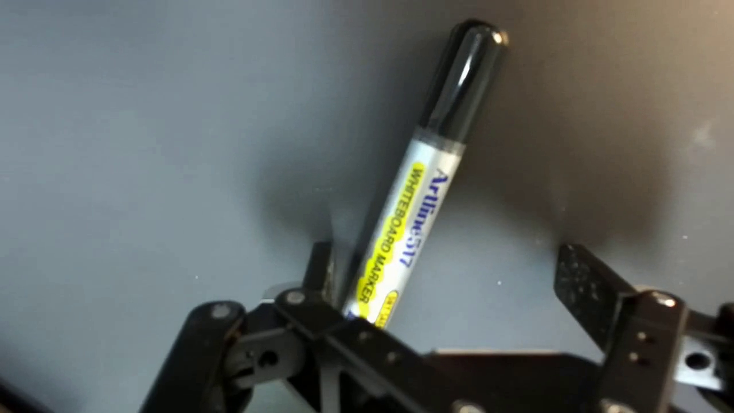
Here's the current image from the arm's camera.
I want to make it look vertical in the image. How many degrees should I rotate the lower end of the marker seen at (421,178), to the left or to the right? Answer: turn it 21 degrees right
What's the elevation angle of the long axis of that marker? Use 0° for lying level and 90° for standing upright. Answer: 4 degrees
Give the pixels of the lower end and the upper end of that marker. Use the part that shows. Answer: (365,322) and (482,21)
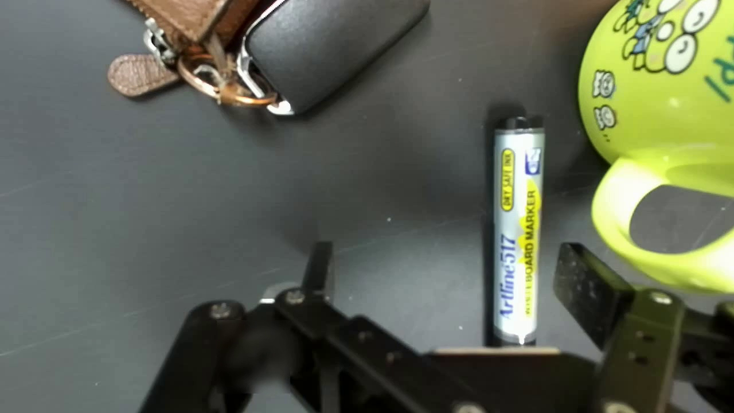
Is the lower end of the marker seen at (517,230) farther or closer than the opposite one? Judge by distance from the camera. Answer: farther
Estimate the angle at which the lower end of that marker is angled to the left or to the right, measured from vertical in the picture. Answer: 2 degrees left
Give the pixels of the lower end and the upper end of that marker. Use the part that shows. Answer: (513,346) and (521,117)
